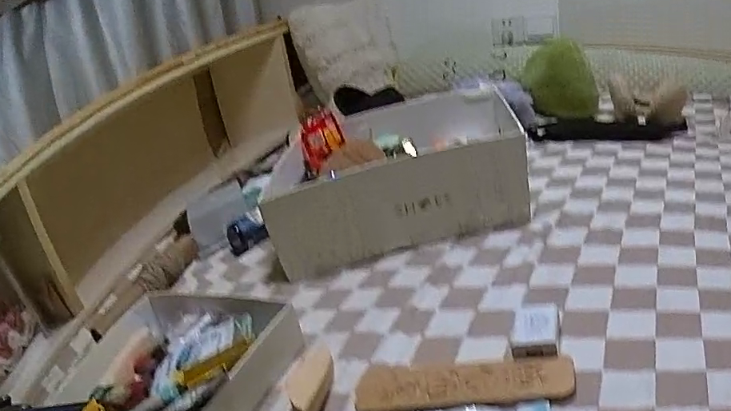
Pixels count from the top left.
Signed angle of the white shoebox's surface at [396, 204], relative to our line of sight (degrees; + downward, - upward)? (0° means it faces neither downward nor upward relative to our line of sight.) 23
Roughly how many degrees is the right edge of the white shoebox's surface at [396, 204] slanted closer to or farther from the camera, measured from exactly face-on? closer to the camera by 1°
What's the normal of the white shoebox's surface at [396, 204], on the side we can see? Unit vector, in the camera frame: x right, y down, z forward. [-0.06, 0.40, -0.92]
